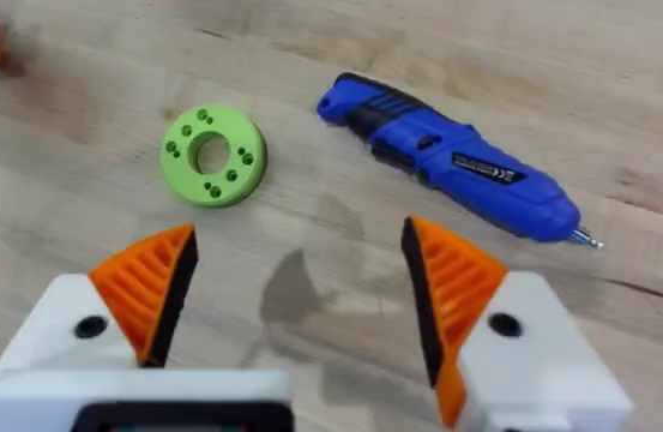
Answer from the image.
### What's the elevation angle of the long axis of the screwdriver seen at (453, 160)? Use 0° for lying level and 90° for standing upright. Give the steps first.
Ends: right (599, 249); left (329, 84)
Axis, left to right (right, down, forward): (0.80, 0.57, -0.18)
Up: (-0.05, -0.13, -0.99)
Result: 3 degrees

